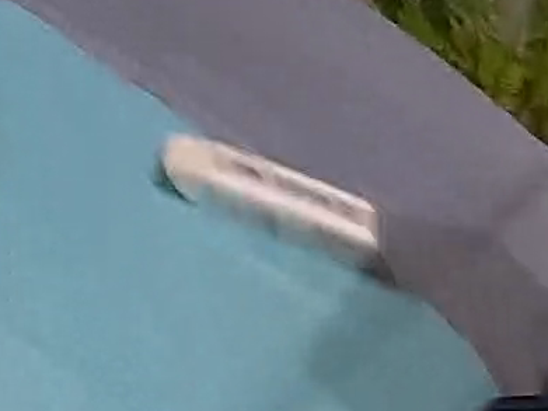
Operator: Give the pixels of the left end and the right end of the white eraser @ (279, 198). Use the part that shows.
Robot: (160, 153) and (394, 249)
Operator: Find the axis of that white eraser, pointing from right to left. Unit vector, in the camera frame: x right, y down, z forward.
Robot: [-0.94, -0.33, -0.11]
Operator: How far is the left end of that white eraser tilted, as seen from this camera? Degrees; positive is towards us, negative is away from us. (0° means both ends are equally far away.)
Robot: 7
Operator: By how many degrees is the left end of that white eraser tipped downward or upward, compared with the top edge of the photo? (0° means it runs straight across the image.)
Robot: 22 degrees upward
